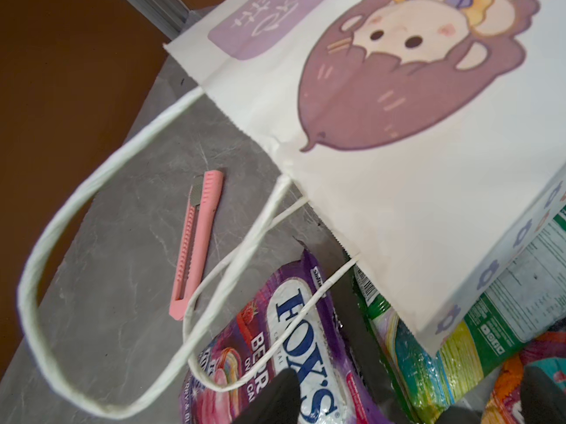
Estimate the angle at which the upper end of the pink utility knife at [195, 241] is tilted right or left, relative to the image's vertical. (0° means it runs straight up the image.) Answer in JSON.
{"direction": "right", "degrees": 12}
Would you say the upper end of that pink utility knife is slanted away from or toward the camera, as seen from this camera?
away
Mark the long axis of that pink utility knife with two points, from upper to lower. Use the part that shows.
[210, 168] and [179, 320]
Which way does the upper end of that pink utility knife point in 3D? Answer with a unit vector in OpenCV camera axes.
[0.10, -0.93, 0.36]
